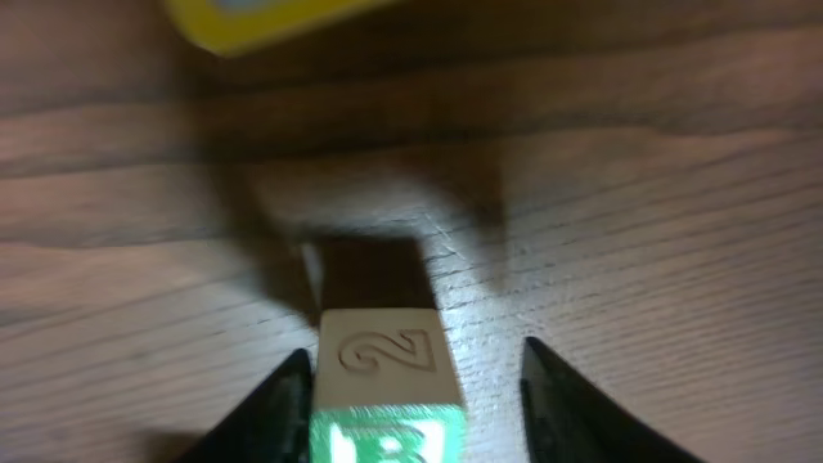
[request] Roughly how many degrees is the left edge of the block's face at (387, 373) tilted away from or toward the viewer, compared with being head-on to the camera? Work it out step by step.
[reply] Normal (right, down, forward): (0.04, -0.86, -0.51)
Result: 1° toward the viewer
